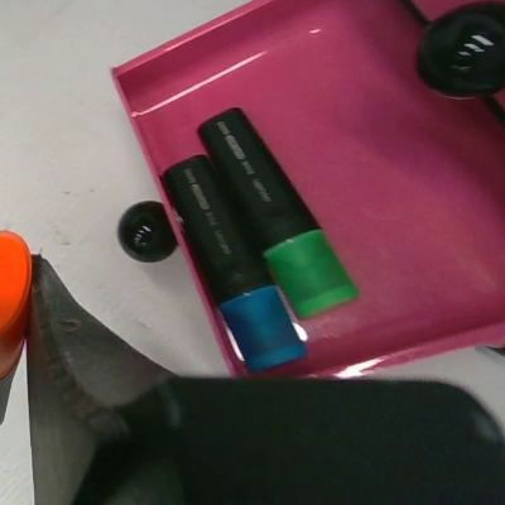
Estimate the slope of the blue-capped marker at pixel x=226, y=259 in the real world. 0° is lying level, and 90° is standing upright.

2°

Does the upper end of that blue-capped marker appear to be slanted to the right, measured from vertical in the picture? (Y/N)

N

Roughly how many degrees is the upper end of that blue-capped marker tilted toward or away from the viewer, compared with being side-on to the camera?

15° away from the viewer

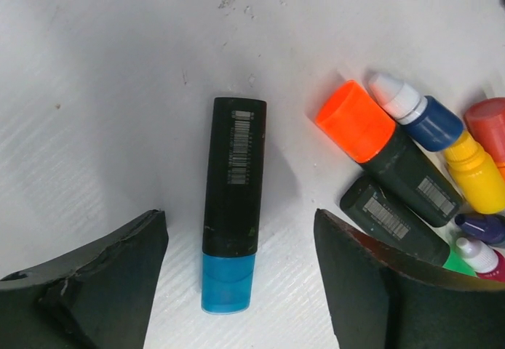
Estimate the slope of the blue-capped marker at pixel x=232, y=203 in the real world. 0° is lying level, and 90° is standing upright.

3°

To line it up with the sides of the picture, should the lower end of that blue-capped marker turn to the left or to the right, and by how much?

turn it 5° to the right

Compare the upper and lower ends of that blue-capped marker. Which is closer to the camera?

the upper end

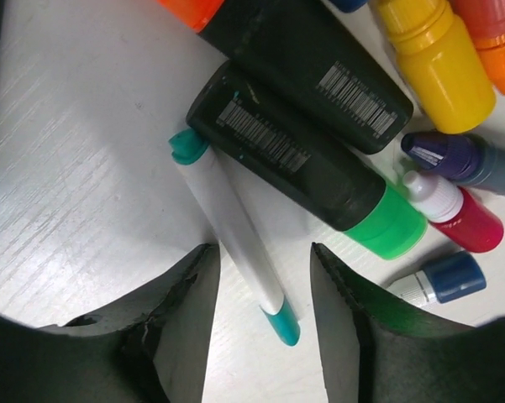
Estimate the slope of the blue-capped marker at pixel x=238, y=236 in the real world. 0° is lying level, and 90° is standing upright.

1°

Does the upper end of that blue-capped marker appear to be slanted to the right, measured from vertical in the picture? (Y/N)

N

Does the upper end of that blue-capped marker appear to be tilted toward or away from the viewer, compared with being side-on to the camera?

toward the viewer

